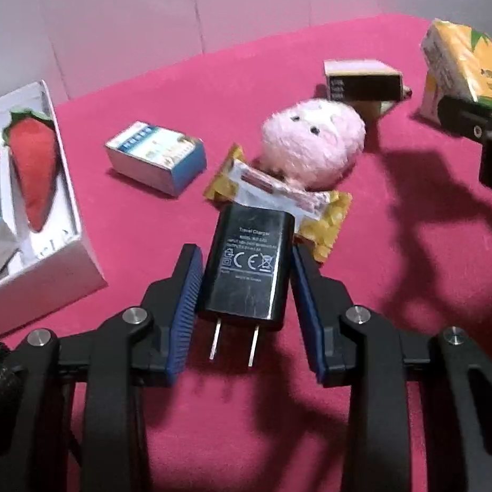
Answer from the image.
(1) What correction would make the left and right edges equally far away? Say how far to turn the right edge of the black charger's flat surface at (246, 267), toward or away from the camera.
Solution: Turn it toward the camera by 2 degrees
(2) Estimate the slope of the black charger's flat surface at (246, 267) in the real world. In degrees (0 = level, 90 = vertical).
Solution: 12 degrees
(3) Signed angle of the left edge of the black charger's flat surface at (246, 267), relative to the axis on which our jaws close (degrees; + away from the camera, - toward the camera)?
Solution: -1
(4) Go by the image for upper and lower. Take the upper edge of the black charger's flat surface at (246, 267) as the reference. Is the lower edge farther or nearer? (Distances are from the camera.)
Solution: Nearer
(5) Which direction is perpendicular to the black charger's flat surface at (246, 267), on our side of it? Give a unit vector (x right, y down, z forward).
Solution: x=0.02, y=-0.46, z=-0.89
